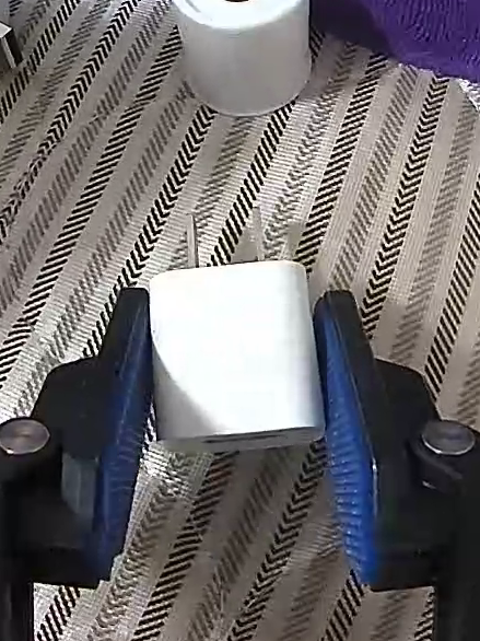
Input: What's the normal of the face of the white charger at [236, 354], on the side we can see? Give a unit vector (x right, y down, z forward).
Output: x=-0.07, y=-0.24, z=-0.97
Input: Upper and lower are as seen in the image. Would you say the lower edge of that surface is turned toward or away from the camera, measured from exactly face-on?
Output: Toward.
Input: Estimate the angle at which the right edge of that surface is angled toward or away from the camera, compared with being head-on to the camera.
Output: 4 degrees toward.
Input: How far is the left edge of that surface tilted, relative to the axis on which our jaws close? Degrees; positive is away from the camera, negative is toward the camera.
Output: 5
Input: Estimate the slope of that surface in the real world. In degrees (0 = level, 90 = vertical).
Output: 1 degree.
